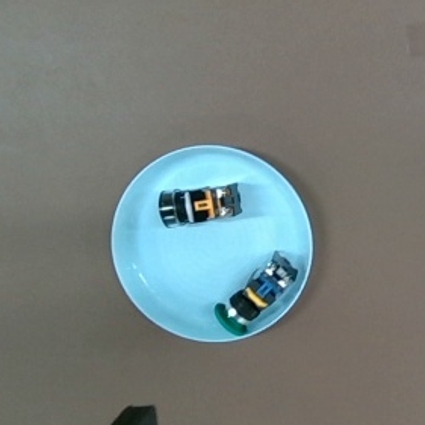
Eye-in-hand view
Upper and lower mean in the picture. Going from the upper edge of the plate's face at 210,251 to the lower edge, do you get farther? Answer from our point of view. yes
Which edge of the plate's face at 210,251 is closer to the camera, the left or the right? right
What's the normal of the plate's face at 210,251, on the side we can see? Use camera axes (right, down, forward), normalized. x=-0.26, y=0.17, z=-0.95
